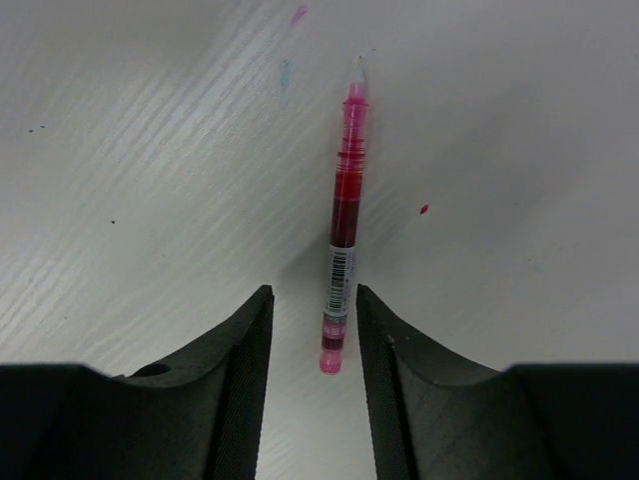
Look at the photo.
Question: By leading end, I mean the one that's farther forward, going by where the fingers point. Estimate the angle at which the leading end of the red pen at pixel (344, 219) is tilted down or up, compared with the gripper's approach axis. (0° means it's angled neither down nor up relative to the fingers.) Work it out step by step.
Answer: Ends: upper (360, 57); lower (329, 373)
Axis, lower to upper (right, down, forward): x=0.08, y=-0.95, z=-0.31
Fingers: x=-0.01, y=-0.76, z=0.65
Result: Up by 59 degrees

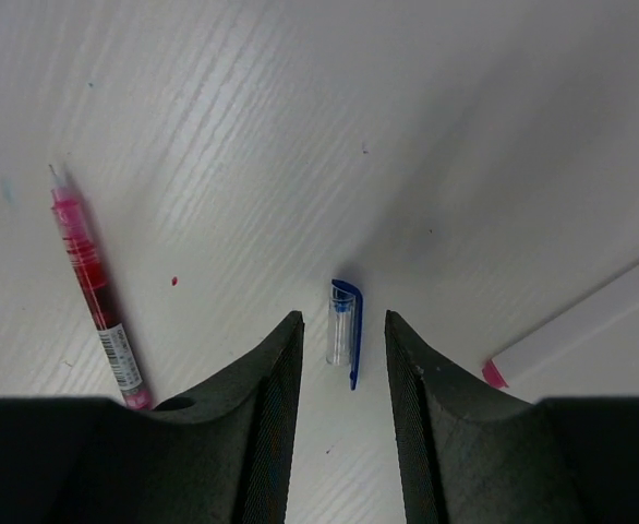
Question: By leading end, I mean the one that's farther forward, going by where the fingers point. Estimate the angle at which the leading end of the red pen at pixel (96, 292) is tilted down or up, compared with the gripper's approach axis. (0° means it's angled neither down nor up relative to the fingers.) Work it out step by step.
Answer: Ends: upper (49, 165); lower (142, 411)
Axis, lower to upper (right, down, forward): x=-0.17, y=-0.93, z=-0.32
Fingers: x=0.03, y=-0.76, z=0.65
Result: Up by 60 degrees

